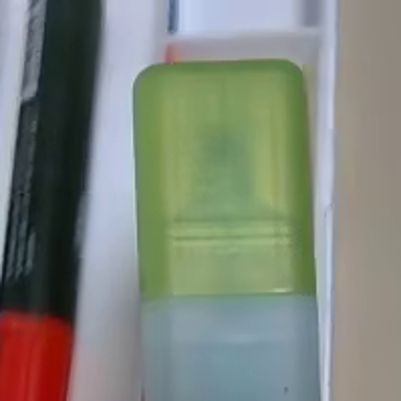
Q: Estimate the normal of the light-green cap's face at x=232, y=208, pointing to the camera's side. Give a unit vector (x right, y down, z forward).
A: [0.04, -0.39, -0.92]
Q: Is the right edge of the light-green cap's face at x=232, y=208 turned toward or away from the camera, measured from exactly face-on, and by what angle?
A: away by 5 degrees
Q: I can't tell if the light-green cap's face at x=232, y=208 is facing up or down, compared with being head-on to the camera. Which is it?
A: up
